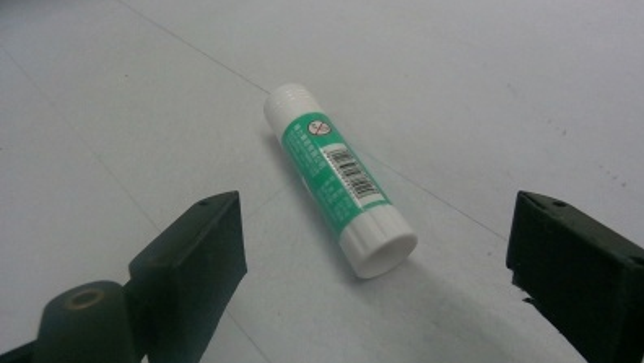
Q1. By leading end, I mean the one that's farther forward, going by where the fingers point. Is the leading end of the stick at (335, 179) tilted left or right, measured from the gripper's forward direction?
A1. Left.

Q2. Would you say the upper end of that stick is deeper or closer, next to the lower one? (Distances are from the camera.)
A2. Deeper.

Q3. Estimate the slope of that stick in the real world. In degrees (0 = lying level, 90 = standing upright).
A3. 1°.

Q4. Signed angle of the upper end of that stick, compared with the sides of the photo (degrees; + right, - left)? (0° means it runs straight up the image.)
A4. -33

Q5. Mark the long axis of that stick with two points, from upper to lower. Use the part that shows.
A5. (276, 88) and (394, 267)

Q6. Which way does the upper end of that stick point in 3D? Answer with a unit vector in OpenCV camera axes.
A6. (-0.43, -0.69, 0.58)

